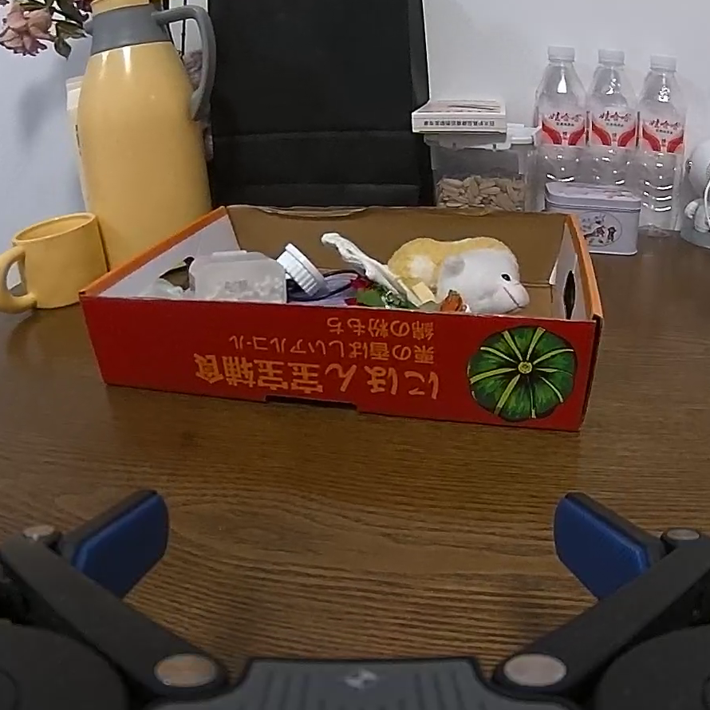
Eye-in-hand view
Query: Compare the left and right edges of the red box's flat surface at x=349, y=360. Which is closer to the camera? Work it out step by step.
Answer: Normal (right, down, forward): (-0.26, 0.50, -0.83)
Result: Right.
